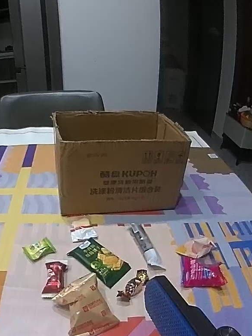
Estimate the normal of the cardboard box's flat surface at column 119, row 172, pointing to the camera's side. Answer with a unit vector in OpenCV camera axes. (0.25, 0.52, -0.81)
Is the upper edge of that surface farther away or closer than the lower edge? closer
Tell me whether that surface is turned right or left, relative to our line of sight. right
